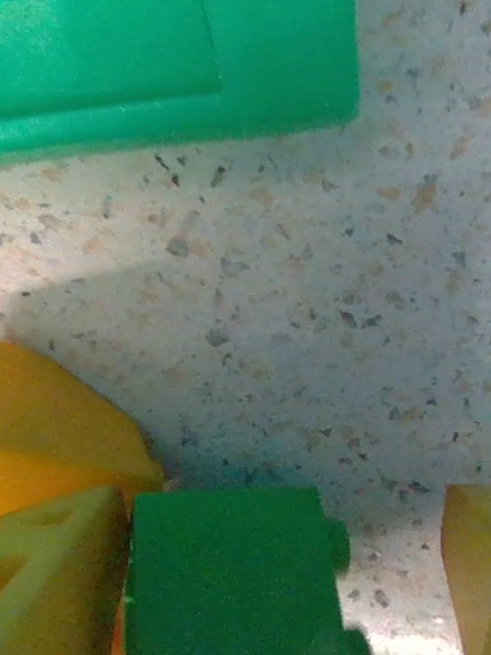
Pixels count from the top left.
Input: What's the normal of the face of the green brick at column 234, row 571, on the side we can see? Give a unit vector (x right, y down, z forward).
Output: [0.01, -0.63, -0.77]
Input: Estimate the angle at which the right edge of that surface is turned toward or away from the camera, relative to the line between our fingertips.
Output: away from the camera by 4°
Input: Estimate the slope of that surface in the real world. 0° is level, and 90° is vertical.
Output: 50°
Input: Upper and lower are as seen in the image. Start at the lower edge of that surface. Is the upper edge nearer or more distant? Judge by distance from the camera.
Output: more distant
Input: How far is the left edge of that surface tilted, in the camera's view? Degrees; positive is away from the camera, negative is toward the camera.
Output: 0
